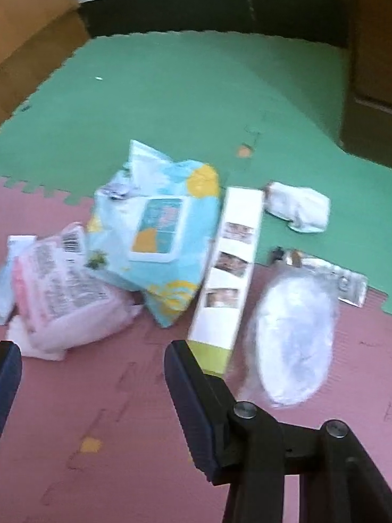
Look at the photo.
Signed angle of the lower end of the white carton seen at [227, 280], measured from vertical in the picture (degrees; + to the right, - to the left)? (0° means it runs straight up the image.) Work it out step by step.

Ends: lower [202, 371]; upper [245, 186]
Result: -13

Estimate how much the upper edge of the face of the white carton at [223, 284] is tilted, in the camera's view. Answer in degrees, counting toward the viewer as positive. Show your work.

Normal (right, down, forward): [-0.19, -0.47, -0.86]
Result: -25

